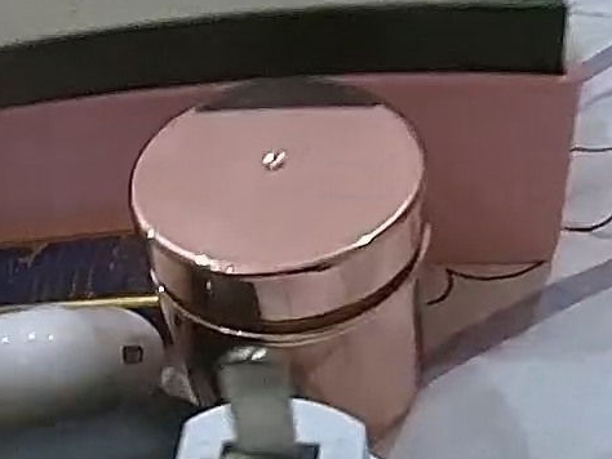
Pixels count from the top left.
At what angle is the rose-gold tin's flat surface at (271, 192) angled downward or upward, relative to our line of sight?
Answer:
Upward by 45°.
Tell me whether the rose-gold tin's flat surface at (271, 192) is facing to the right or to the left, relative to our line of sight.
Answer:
To the left.
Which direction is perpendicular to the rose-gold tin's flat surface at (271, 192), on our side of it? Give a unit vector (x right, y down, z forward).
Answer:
[-0.08, -0.67, -0.74]
